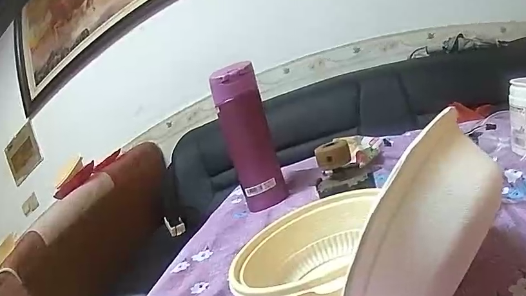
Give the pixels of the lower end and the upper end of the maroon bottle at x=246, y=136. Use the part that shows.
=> x=270, y=206 and x=227, y=66
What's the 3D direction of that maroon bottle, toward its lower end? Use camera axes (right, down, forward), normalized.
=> (0.35, 0.93, 0.12)
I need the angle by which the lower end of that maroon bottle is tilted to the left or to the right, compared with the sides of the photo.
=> 17 degrees right
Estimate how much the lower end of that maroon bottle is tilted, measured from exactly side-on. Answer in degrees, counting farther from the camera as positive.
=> 5
